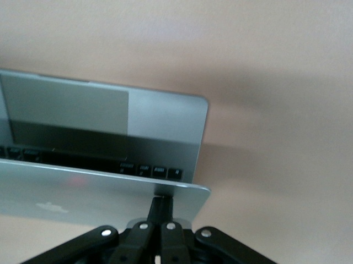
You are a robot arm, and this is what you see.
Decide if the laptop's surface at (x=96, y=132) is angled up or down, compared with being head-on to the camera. Down
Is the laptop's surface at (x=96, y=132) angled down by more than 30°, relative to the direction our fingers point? No
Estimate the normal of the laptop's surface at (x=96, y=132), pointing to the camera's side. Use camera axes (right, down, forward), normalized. x=-0.03, y=0.41, z=-0.91
